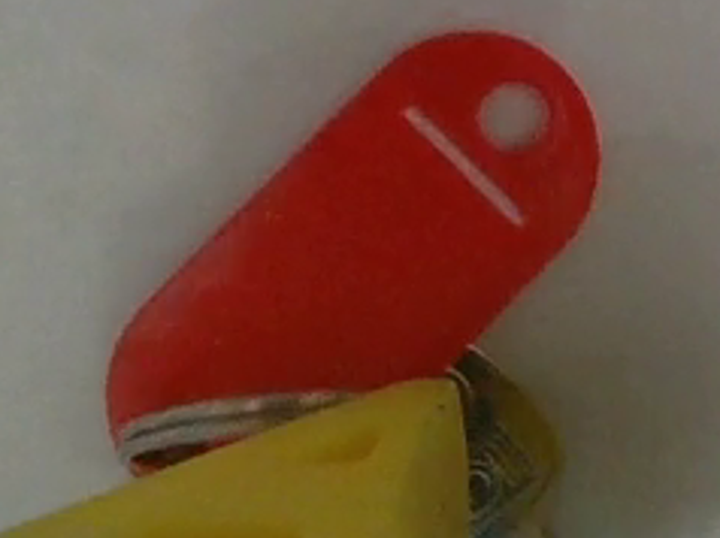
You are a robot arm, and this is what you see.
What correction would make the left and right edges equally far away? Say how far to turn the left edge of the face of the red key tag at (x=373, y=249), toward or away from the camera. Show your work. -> Normal (right, down, forward): (-0.01, 0.19, -0.98)
Result: 0 deg
